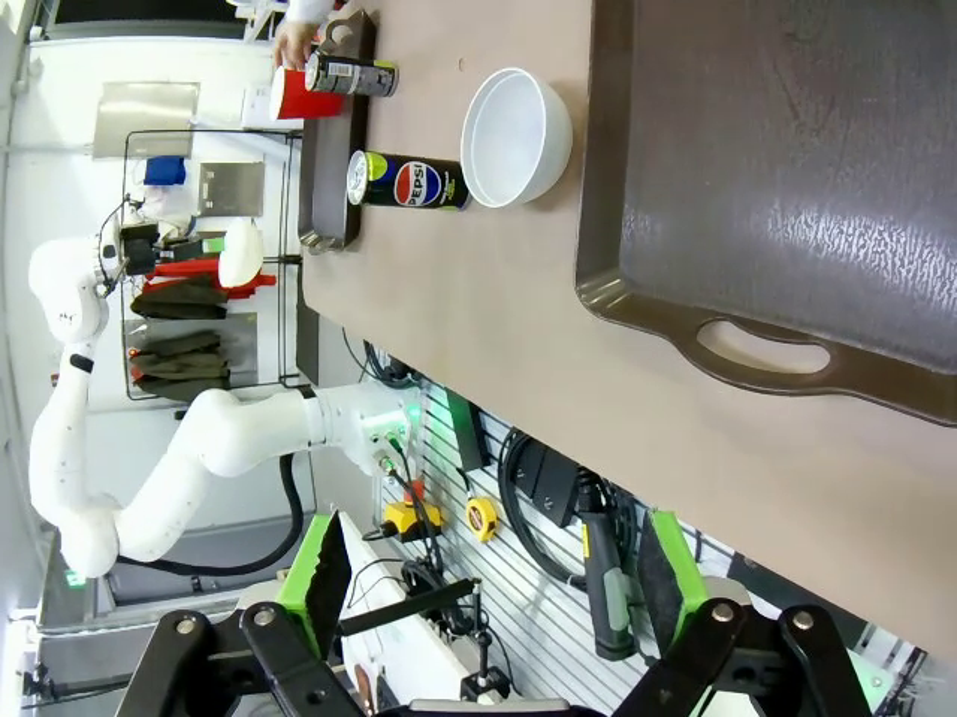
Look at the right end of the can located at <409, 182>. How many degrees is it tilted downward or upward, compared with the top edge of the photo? down by 4°
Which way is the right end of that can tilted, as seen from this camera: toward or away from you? away
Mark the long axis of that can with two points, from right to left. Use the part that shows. <470, 187> and <347, 178>
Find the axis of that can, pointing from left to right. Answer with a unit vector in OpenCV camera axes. [0.85, -0.07, 0.52]
